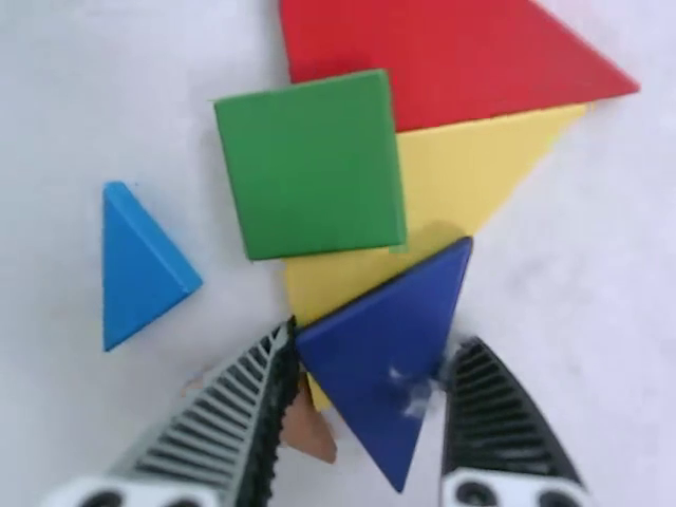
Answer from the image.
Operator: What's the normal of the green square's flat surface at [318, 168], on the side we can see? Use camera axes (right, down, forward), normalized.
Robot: (-0.14, 0.33, -0.93)
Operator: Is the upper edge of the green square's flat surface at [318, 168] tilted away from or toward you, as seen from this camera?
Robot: Toward.
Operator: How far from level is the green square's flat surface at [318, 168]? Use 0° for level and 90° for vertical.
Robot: 2 deg.
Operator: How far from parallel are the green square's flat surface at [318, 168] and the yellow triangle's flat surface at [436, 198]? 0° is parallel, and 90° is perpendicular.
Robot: 2 deg.
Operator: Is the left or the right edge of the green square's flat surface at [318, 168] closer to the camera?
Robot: Right.
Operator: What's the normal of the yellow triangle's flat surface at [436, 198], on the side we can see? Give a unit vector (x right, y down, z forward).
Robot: (-0.12, 0.36, -0.93)
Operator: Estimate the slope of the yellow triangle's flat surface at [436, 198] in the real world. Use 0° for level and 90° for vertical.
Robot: 4 deg.
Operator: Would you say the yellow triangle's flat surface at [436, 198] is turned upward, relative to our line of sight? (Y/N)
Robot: N
